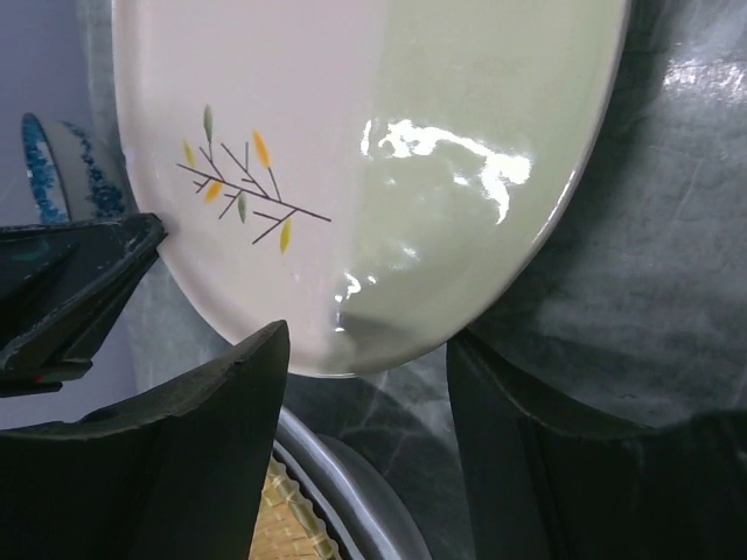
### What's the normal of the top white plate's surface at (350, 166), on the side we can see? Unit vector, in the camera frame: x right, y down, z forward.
(-0.60, 0.16, -0.78)

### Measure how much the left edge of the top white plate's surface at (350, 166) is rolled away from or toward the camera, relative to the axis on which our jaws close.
35 deg away from the camera

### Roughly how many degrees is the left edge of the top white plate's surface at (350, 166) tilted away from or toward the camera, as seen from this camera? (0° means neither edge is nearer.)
40 deg away from the camera

